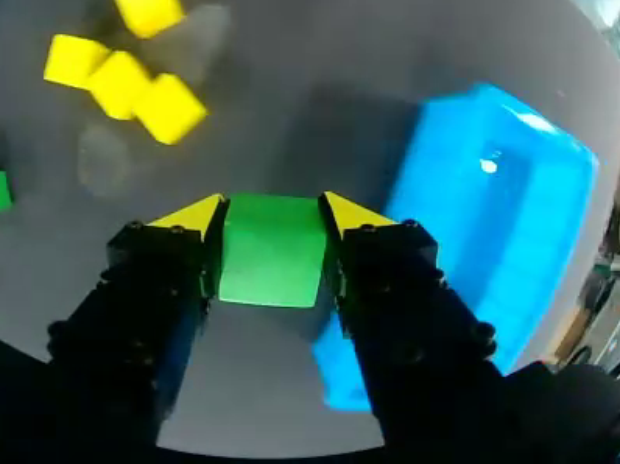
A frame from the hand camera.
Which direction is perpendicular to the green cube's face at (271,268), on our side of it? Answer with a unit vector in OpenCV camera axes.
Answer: x=0.12, y=0.37, z=-0.92
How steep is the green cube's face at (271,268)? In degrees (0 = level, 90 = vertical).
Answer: 5 deg
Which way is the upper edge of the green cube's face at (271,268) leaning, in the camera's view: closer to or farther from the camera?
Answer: closer
